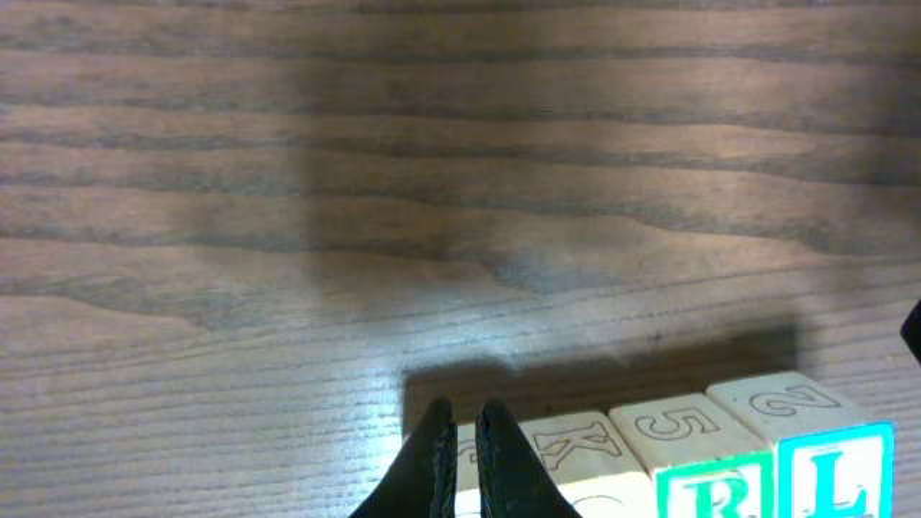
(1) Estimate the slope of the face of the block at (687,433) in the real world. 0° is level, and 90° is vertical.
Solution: 89 deg
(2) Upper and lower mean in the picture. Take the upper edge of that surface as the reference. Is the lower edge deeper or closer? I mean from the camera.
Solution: closer
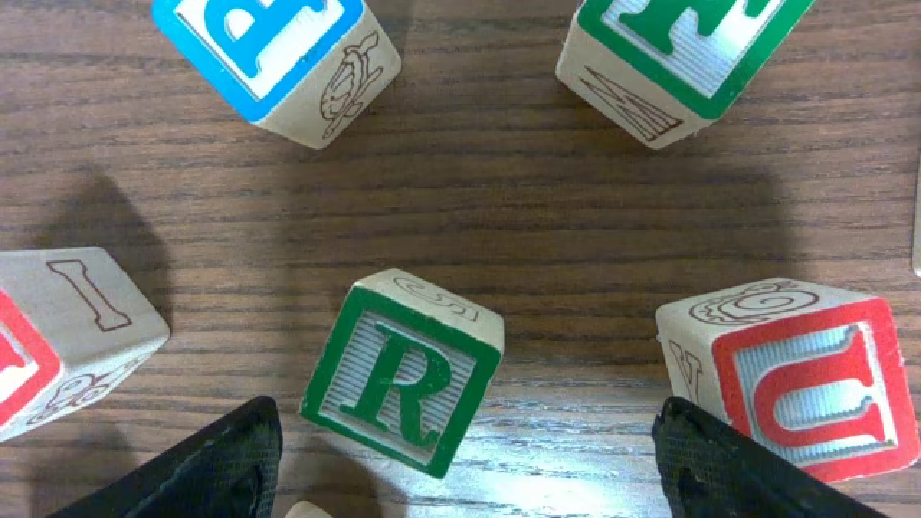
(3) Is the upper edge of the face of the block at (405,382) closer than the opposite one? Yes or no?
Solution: yes
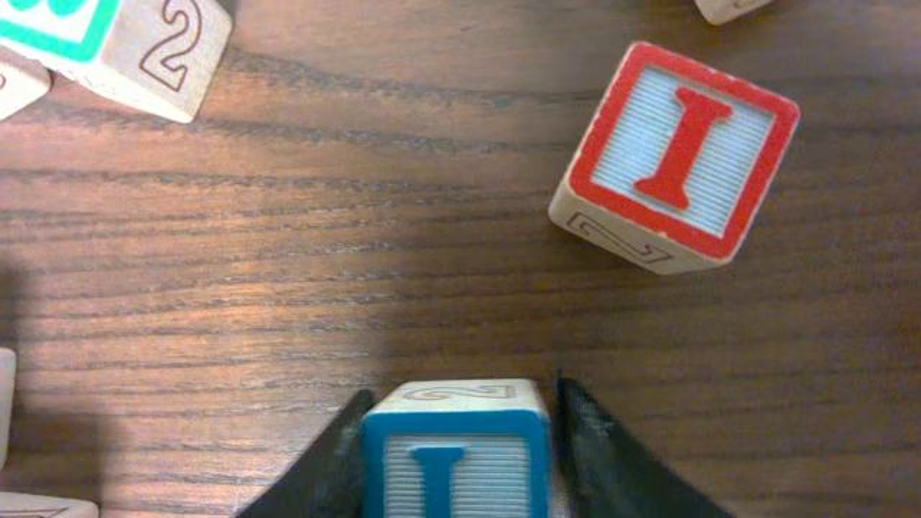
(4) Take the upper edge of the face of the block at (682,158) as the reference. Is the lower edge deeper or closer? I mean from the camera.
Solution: closer
